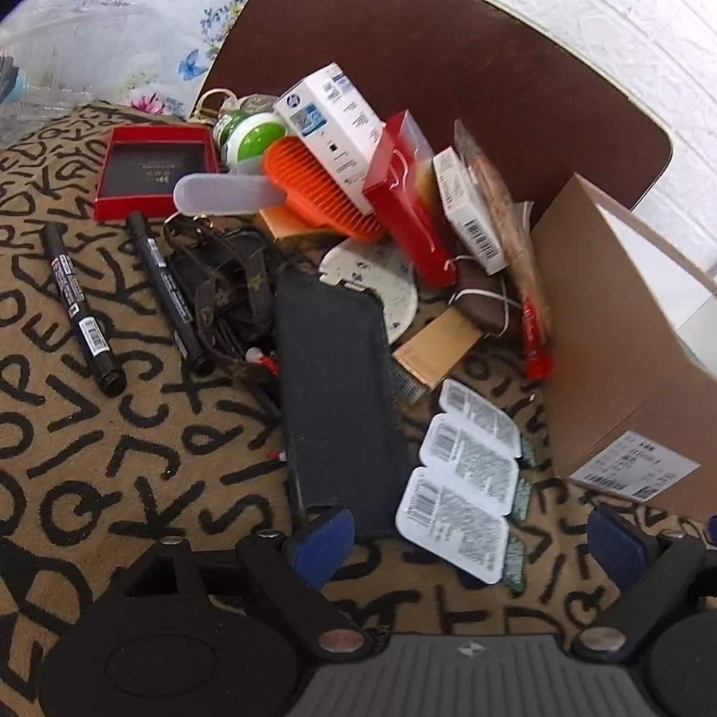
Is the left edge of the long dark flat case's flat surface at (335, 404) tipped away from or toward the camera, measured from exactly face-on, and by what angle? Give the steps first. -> Normal (right, down, forward): x=0.39, y=-0.47, z=-0.79
Result: 22° toward the camera.
